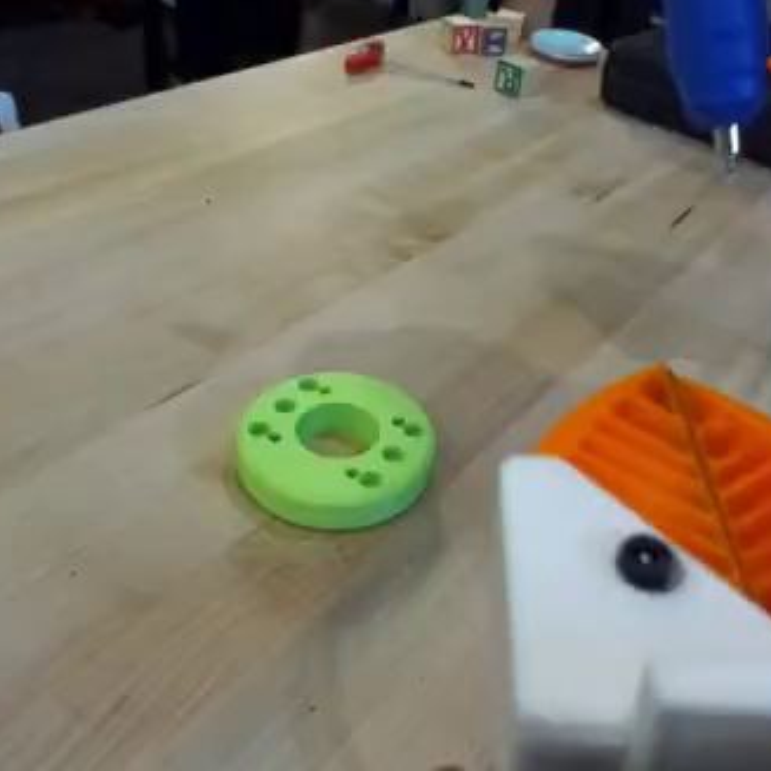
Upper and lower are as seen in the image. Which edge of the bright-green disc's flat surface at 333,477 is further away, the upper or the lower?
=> the upper edge
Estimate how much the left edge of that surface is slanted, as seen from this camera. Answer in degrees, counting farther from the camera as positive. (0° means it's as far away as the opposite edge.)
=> -3
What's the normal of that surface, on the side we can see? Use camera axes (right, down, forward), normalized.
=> x=0.08, y=-0.77, z=-0.63
